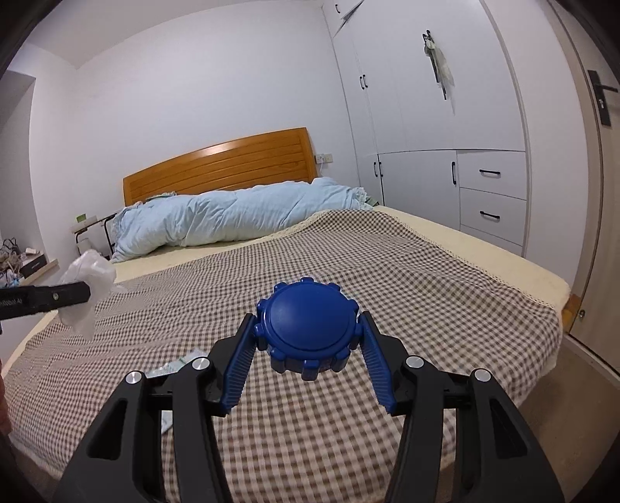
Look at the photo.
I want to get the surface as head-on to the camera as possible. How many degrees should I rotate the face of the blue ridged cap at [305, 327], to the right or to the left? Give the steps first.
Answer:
Normal (right, down, forward): [0.06, -0.72, -0.69]
Result: turn it to the left by 3°
